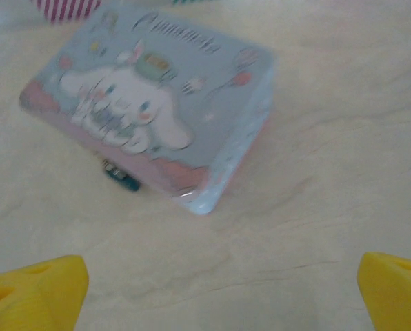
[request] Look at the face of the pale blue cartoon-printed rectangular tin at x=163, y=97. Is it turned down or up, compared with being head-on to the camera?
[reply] Up.
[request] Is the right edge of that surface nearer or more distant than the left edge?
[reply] Nearer.
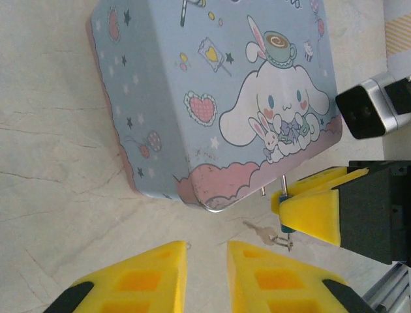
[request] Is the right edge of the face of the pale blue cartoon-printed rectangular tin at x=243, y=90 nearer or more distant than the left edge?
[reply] More distant.
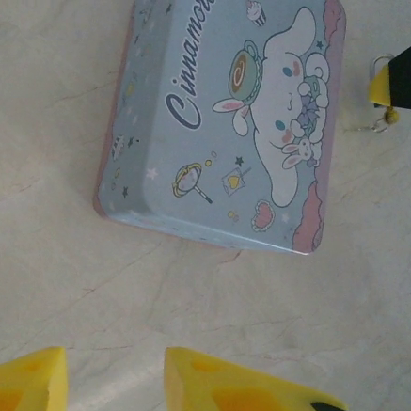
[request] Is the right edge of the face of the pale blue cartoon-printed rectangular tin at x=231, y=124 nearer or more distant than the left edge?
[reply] More distant.
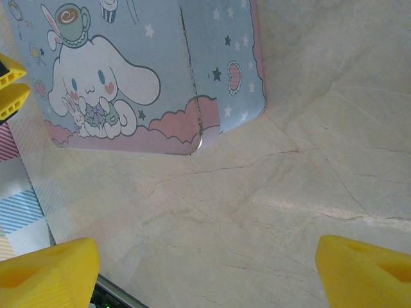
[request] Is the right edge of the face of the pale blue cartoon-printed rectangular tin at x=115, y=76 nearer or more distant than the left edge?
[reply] Nearer.
